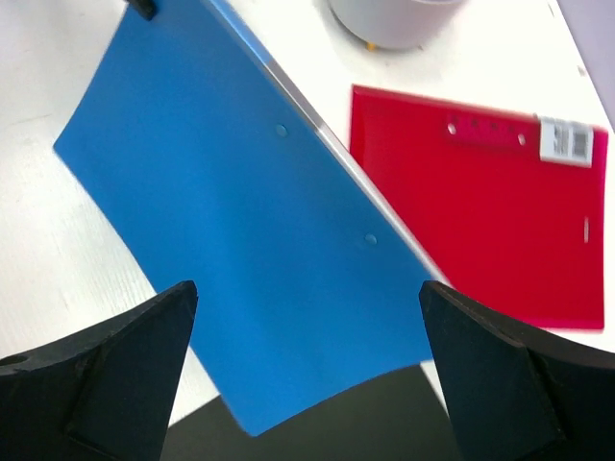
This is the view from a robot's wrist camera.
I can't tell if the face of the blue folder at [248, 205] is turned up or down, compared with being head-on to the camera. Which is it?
Down.

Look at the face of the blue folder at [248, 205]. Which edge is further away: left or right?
Left.

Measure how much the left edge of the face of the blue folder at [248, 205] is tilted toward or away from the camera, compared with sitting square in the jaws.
28° away.

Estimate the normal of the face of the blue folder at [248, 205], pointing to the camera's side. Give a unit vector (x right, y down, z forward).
x=-0.48, y=0.38, z=-0.79

